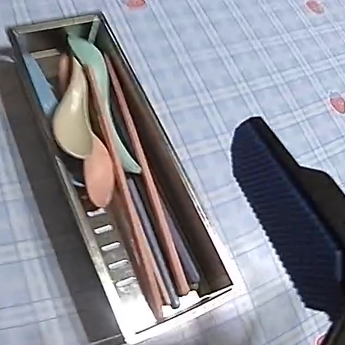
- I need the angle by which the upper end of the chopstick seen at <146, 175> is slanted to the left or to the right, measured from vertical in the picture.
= Left by 18 deg.
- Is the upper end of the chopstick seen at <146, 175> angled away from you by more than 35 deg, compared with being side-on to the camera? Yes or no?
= No.
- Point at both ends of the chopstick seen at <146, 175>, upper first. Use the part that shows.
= <106, 54> and <185, 295>
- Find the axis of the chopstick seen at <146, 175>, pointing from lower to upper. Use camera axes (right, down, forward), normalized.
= (-0.33, -0.92, 0.21)
